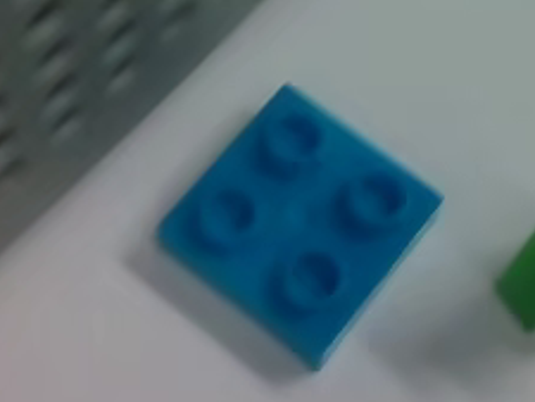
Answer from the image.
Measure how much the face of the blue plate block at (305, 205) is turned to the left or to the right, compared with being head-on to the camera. 3 degrees to the right
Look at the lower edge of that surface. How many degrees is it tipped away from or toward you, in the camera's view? 20 degrees toward me
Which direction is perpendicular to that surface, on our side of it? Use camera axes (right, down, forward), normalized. [0.03, -0.34, -0.94]
